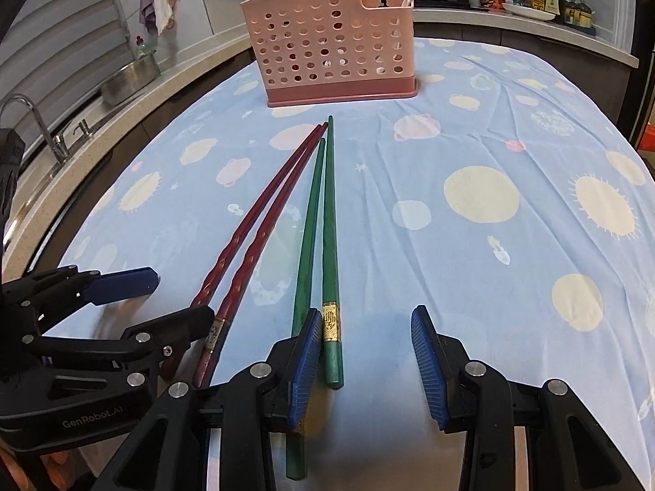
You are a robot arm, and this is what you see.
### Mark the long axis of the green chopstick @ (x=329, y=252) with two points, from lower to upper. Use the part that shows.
(x=334, y=389) and (x=331, y=116)

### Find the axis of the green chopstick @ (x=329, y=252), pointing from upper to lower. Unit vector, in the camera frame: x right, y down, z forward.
(0.00, 0.77, -0.63)

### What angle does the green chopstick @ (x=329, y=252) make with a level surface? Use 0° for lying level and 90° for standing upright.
0°

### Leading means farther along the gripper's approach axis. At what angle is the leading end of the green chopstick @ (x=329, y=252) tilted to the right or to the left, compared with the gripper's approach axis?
6° to the left

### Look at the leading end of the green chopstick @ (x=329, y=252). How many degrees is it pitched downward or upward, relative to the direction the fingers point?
36° upward

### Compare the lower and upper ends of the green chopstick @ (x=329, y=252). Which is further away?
the upper end

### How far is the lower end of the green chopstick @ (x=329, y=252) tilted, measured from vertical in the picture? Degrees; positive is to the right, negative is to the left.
1

